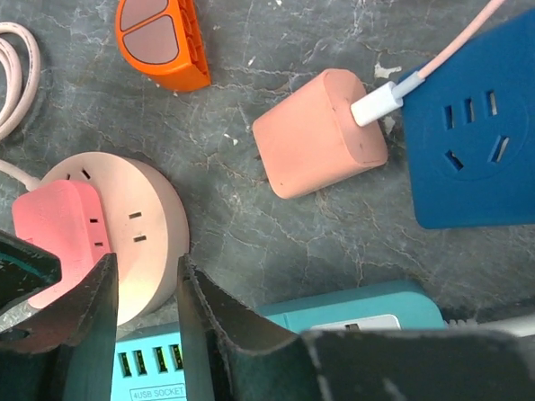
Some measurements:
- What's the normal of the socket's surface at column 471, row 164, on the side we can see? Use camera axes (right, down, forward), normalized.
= [-0.86, 0.06, -0.50]
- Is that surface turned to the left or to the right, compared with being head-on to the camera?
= to the left
